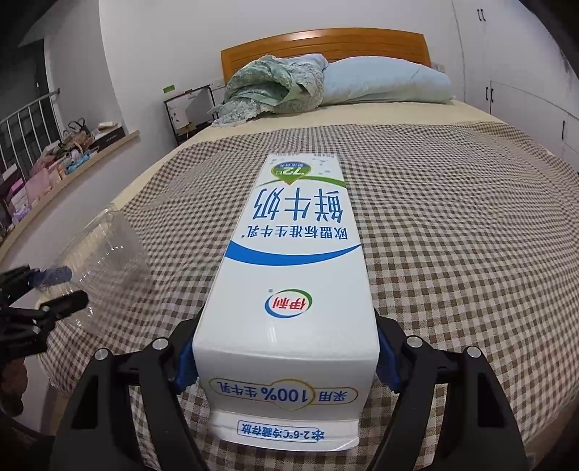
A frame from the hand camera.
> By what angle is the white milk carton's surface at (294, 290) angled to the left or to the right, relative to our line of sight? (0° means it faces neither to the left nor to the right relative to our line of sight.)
0 degrees
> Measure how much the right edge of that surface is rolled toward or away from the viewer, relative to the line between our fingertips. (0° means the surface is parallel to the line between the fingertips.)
Toward the viewer by 1 degree
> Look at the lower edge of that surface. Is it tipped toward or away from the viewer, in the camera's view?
Toward the viewer
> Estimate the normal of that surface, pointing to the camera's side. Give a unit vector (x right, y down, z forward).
x=-0.02, y=-0.80, z=-0.60
